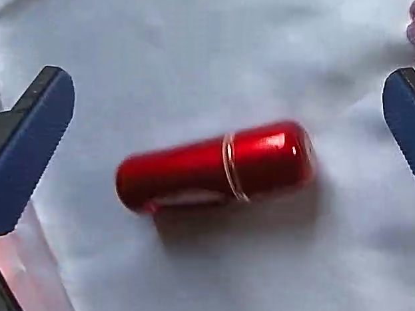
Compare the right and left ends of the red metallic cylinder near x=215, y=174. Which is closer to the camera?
the right end

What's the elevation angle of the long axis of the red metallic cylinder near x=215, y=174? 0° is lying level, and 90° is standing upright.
3 degrees

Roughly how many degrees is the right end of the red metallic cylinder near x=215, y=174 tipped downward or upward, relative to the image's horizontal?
11 degrees upward

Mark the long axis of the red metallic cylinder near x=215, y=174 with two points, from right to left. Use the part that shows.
x=312, y=151 and x=116, y=188

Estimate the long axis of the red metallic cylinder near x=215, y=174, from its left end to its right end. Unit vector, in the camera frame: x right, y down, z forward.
[0.89, -0.20, -0.42]

